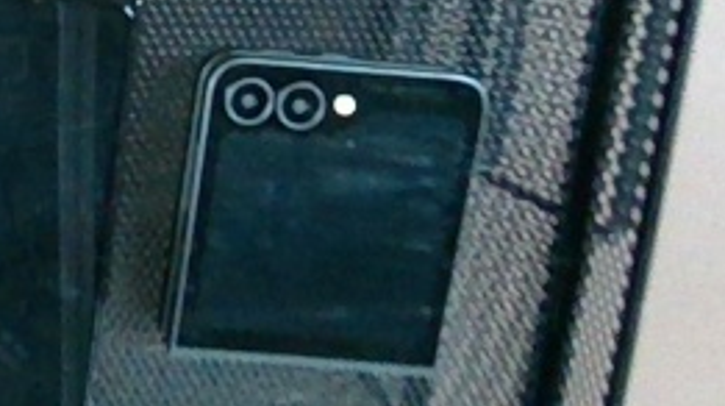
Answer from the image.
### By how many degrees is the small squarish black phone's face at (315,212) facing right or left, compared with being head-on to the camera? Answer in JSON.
{"direction": "right", "degrees": 19}

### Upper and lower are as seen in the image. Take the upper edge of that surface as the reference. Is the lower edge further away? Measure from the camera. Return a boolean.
true

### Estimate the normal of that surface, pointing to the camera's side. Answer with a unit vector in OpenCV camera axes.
(0.34, 0.32, -0.88)

